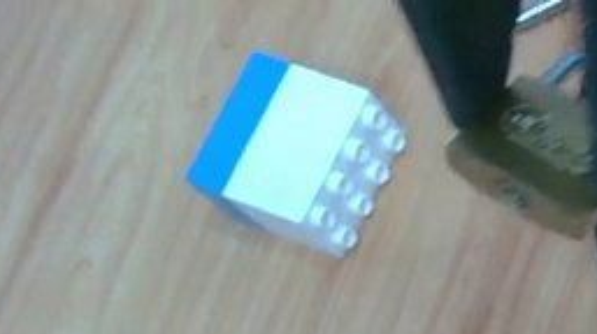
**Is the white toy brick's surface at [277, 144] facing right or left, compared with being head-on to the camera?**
Left.

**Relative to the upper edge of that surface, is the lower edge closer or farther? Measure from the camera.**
Closer.

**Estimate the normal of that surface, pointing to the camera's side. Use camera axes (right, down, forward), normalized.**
x=-0.49, y=-0.47, z=-0.73

